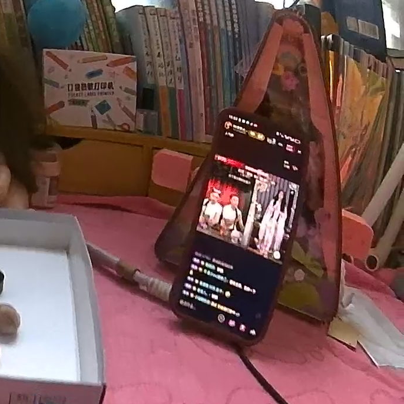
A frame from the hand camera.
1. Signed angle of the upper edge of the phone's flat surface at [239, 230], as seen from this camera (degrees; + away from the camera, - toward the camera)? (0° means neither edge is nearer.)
12
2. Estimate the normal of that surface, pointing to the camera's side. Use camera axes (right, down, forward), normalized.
(0.06, -0.26, -0.96)
